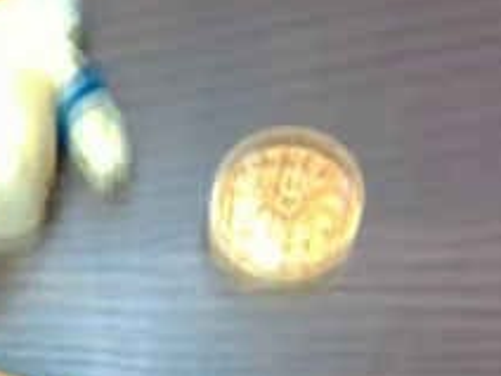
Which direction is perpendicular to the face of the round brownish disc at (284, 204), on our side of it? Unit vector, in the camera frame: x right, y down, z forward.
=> [0.07, -0.31, -0.95]
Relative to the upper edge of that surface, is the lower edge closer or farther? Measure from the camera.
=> Closer.
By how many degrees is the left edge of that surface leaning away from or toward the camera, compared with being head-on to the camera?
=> 7° toward the camera.
